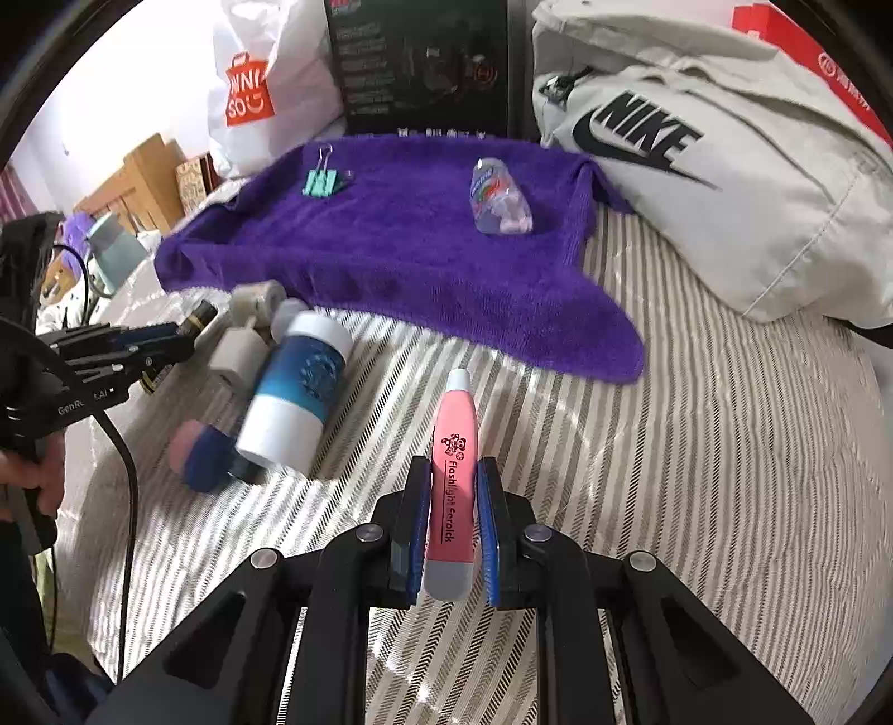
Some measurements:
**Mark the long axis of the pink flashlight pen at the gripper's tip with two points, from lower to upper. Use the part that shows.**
(447, 601) and (458, 368)

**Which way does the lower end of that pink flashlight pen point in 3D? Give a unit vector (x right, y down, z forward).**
[-0.05, 0.82, -0.56]

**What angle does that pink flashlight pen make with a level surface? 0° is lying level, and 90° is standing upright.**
0°

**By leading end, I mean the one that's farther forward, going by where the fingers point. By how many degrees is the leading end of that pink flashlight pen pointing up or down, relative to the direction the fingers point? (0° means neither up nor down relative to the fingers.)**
up by 44°

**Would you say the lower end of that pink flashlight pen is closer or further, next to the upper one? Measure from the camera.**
closer

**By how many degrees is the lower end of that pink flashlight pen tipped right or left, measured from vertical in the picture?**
left by 3°

